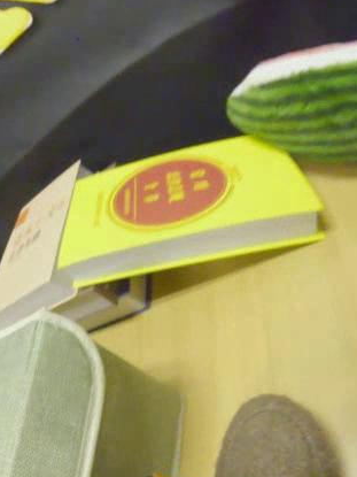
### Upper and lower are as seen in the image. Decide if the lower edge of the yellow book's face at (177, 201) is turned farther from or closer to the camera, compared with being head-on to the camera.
Closer to the camera.

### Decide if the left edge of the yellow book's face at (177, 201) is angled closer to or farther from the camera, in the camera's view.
Farther from the camera.

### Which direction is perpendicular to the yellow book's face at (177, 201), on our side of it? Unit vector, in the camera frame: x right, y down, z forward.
[-0.27, -0.72, -0.64]

